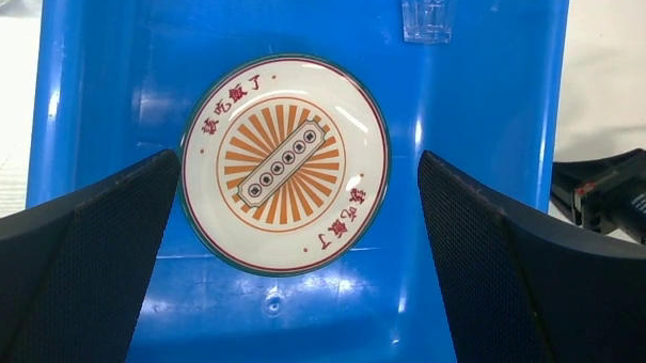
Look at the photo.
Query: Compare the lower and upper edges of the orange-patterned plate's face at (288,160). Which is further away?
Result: The lower edge.
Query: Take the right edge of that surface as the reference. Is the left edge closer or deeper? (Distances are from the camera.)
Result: Closer.
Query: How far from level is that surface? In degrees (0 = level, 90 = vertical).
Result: 1°.
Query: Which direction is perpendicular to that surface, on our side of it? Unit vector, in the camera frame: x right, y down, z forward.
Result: x=0.39, y=0.20, z=-0.90
